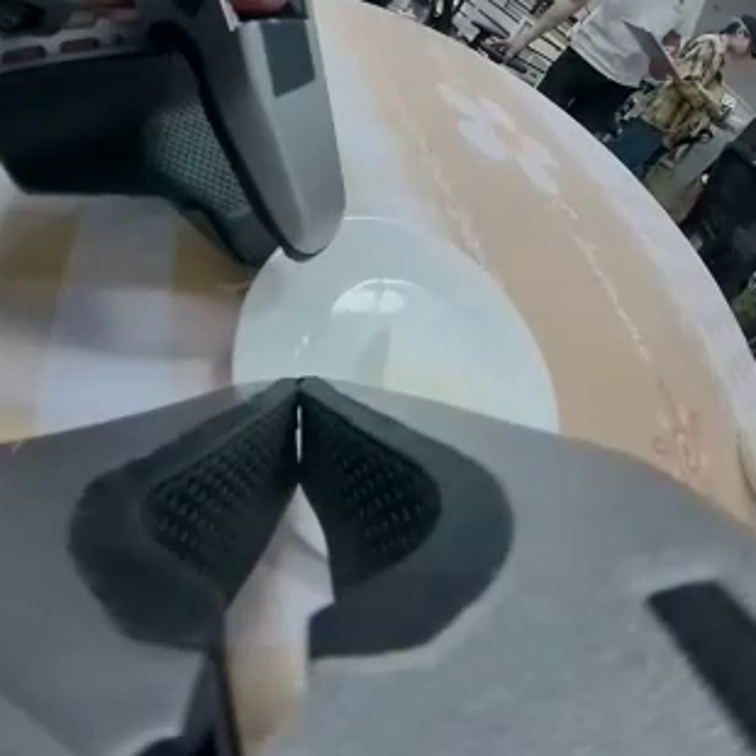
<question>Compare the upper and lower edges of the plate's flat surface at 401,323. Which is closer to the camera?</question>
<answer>Lower</answer>
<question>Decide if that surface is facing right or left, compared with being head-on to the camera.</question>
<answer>Right</answer>
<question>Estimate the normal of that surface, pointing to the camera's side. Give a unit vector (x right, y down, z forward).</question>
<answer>x=0.51, y=-0.30, z=-0.80</answer>
